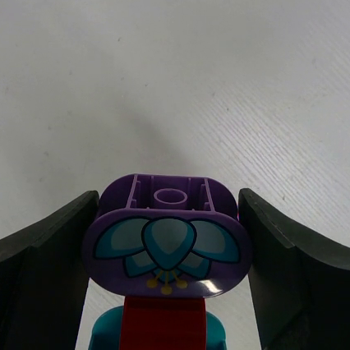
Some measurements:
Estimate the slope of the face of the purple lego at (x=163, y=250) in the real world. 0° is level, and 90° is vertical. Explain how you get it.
Normal (right, down, forward): x=0.02, y=0.38, z=-0.92
Up: x=-0.03, y=0.13, z=-0.99
Result: 15 deg
